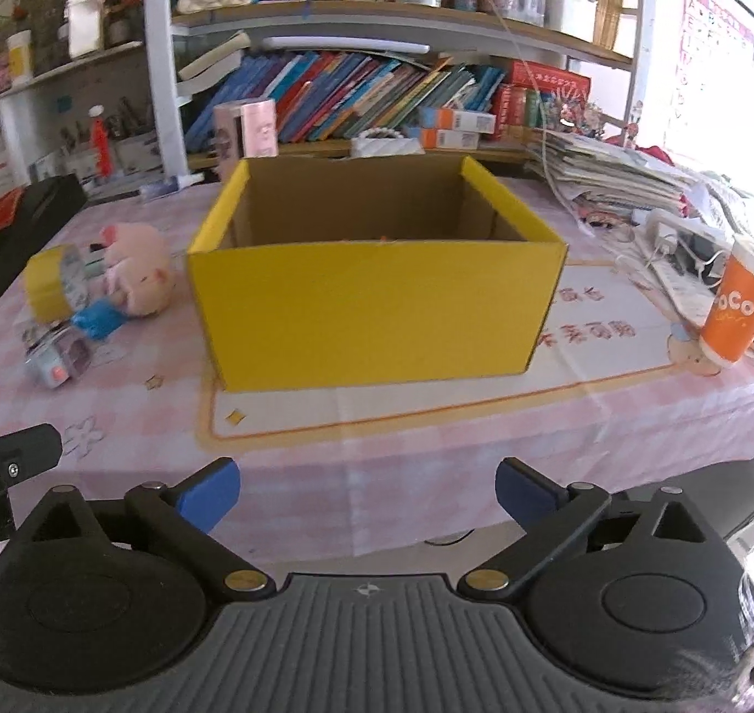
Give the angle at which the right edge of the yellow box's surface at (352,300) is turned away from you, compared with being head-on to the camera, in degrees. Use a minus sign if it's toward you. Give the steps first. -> Normal (right, down, forward): (0.11, 0.68, -0.72)
Result: 5
